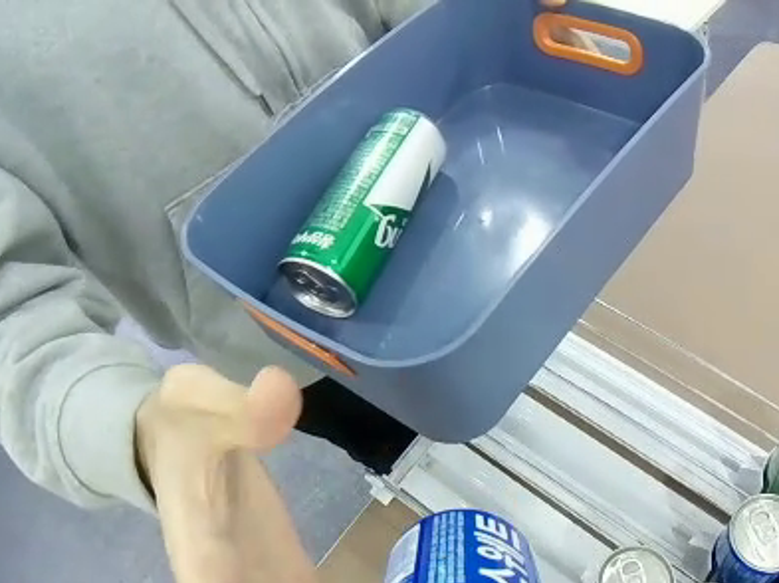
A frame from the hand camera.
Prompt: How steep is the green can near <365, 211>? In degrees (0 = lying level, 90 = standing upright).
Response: 1°

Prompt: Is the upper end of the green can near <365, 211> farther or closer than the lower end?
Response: farther

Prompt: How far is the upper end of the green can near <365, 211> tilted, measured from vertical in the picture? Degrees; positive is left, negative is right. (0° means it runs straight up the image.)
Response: -33

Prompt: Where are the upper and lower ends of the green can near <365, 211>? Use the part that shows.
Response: <427, 118> and <306, 306>

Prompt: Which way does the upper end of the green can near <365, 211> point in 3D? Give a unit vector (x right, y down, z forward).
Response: x=0.45, y=-0.80, z=0.39

